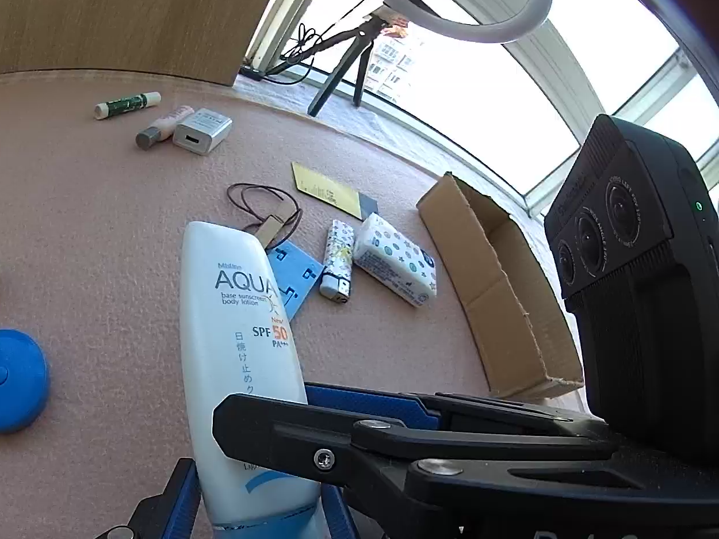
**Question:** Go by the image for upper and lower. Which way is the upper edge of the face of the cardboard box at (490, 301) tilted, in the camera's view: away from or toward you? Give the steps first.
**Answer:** Normal (right, down, forward): (-0.81, -0.13, -0.57)
Result: Away from me.

